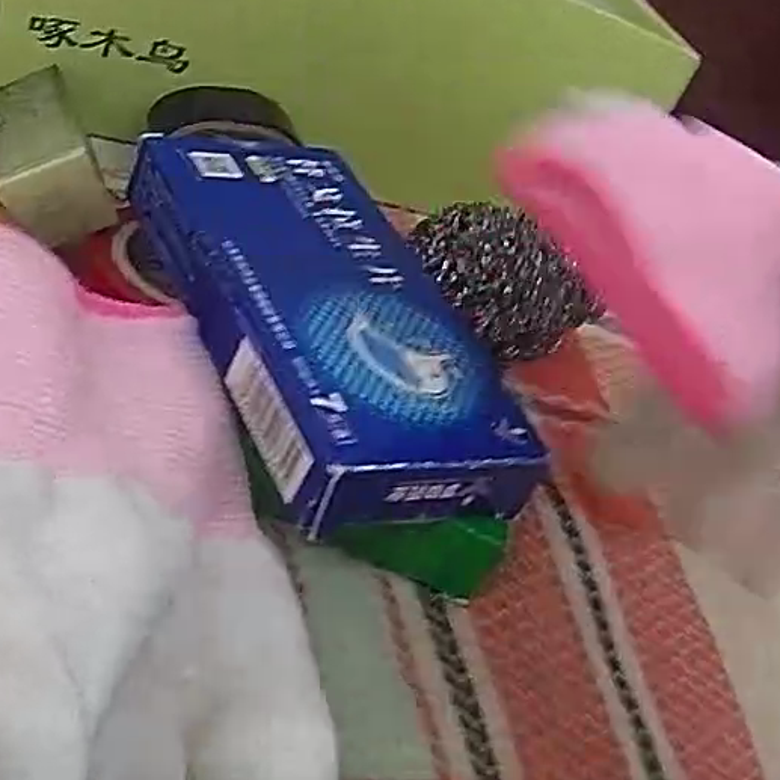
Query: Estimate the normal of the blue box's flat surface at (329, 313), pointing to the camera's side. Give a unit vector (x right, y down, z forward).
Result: [0.40, -0.70, -0.59]
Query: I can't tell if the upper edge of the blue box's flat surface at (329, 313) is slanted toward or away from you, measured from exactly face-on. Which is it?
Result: away
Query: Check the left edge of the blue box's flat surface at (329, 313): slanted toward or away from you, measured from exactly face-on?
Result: toward
